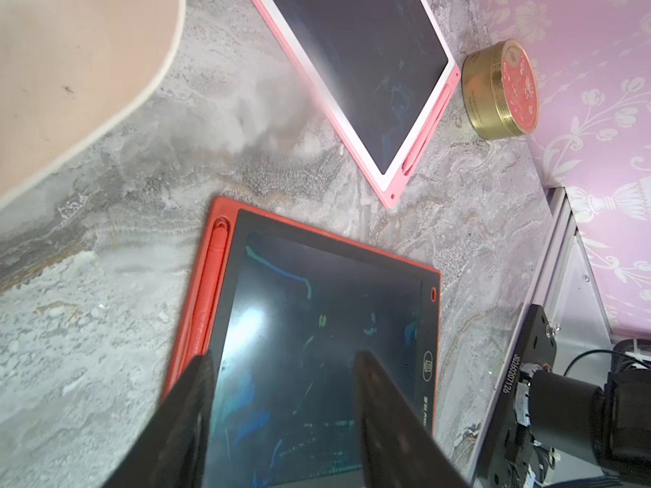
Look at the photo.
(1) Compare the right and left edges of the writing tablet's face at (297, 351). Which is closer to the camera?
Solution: The left edge
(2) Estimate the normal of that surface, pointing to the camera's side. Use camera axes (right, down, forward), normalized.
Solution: [0.68, 0.03, -0.73]
